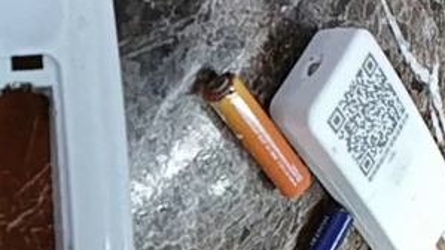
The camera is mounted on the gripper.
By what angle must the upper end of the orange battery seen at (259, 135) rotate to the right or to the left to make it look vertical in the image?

Turn it right by 38°

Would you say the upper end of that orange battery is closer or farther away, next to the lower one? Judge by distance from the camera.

Closer

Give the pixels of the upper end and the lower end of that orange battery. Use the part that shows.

(214, 78) and (302, 192)

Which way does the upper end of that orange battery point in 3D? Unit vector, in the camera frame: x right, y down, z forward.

x=-0.57, y=-0.66, z=-0.49

